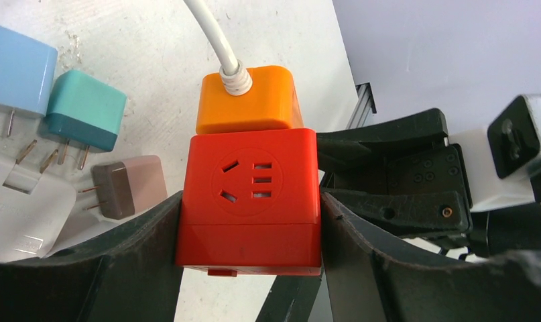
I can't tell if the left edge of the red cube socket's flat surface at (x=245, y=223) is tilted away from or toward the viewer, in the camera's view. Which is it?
Away
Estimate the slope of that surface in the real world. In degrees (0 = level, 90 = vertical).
62 degrees
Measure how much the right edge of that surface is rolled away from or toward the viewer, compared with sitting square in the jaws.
Toward by 5 degrees
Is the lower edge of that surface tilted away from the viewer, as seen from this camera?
Nope
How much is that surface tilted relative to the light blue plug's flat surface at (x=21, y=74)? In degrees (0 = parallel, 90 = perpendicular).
62 degrees
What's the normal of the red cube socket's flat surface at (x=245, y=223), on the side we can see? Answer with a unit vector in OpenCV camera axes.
x=-0.08, y=-0.36, z=-0.93
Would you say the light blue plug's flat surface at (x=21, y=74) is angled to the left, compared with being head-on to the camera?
Nope
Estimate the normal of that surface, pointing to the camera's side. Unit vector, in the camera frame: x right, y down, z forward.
x=0.82, y=0.00, z=-0.57
